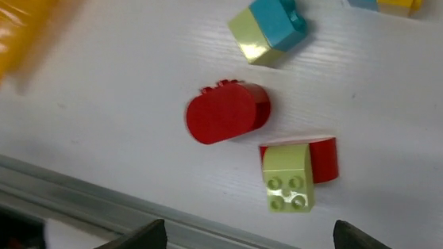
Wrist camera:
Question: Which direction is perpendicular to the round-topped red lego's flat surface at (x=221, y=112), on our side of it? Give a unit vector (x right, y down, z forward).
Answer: x=-0.47, y=0.11, z=-0.88

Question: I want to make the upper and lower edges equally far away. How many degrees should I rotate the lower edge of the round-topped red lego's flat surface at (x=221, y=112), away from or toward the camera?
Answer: turn it 5 deg toward the camera

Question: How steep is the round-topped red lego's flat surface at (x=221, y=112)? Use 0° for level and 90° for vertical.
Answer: 2 deg

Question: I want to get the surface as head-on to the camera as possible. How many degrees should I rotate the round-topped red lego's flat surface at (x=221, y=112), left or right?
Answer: turn it 28 deg right

